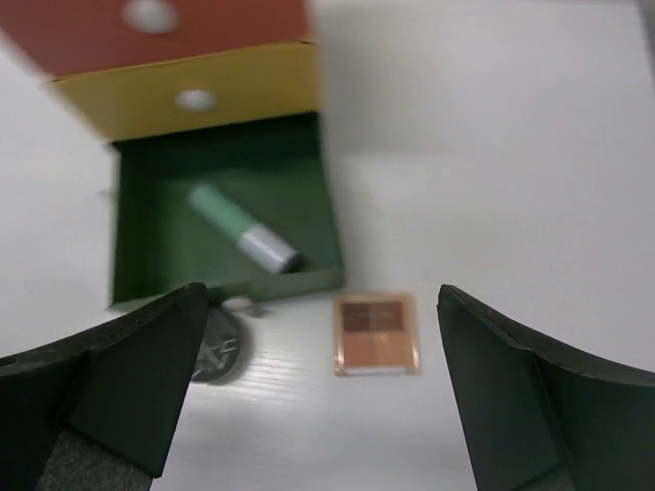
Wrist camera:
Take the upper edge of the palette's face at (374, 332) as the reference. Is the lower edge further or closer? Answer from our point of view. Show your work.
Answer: Normal (right, down, forward): x=-0.06, y=-0.35, z=-0.93
Result: Closer.
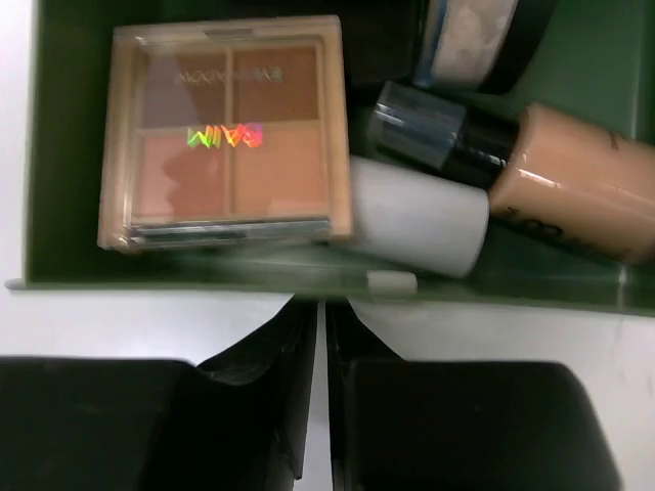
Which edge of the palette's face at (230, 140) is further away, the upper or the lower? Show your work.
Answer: Normal (right, down, forward): x=-0.03, y=-0.16, z=-0.99
Result: Upper.
